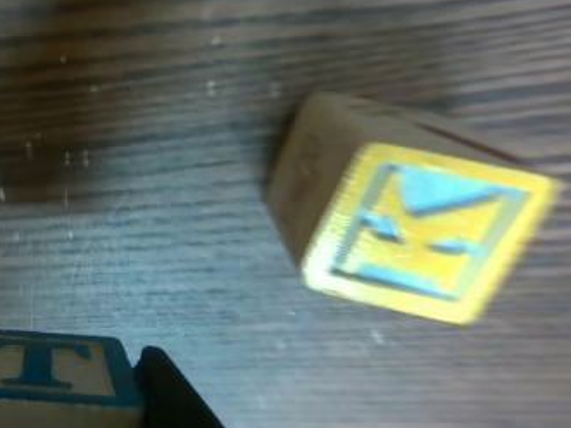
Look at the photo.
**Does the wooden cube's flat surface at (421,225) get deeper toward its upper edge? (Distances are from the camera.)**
No

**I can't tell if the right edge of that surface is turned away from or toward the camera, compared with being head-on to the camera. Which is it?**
Away

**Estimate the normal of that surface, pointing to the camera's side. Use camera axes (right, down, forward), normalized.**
[0.21, 0.44, -0.87]

